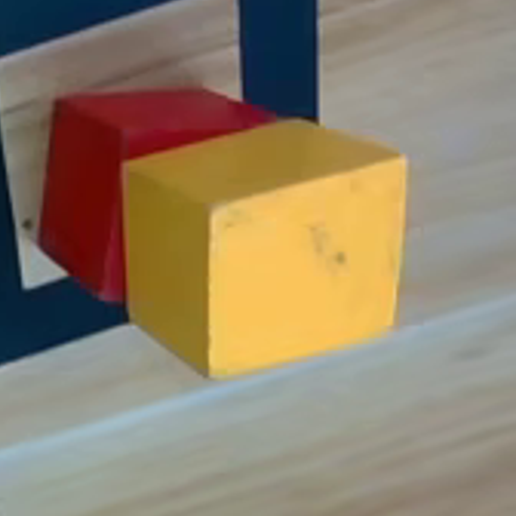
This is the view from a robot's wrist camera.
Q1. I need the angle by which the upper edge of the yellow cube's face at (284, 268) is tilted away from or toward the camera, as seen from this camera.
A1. 23 degrees toward.

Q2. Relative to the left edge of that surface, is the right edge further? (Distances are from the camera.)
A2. Yes.

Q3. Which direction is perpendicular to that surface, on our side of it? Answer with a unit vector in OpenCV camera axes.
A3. (0.49, 0.33, -0.81)

